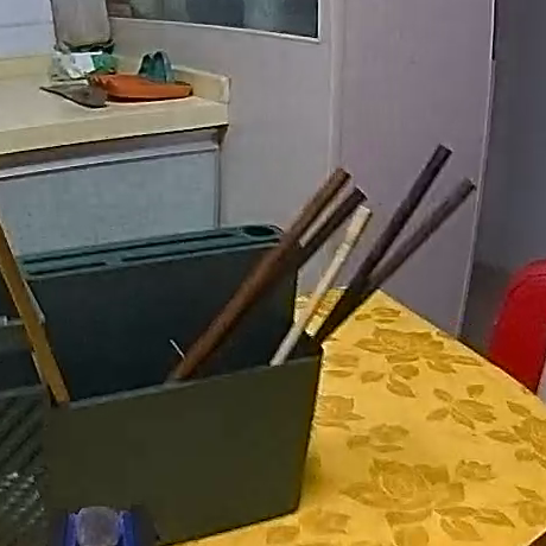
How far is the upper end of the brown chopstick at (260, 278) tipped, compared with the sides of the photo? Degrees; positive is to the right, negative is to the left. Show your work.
Ends: upper (344, 171); lower (174, 385)
Result: 39

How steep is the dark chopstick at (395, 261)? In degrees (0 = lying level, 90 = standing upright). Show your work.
Ends: right (474, 181); left (315, 338)
Axis, left to right (right, down, forward): (0.69, -0.69, -0.21)
Up: (0.06, -0.92, -0.38)
Result: 50 degrees

